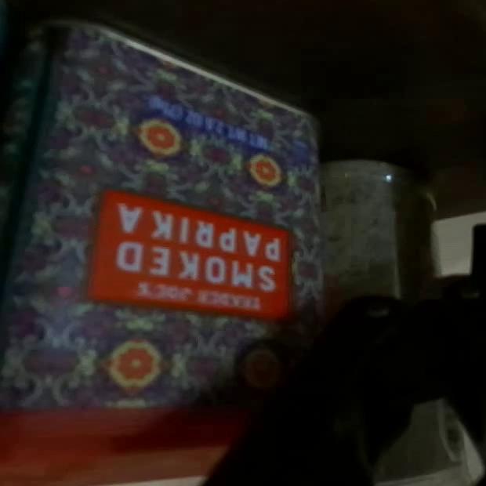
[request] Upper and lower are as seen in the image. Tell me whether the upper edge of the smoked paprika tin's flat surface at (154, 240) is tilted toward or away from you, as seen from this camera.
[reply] away from me
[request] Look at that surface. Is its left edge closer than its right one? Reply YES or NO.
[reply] YES
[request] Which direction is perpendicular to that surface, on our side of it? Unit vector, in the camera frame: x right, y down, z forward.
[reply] x=0.50, y=-0.30, z=-0.82
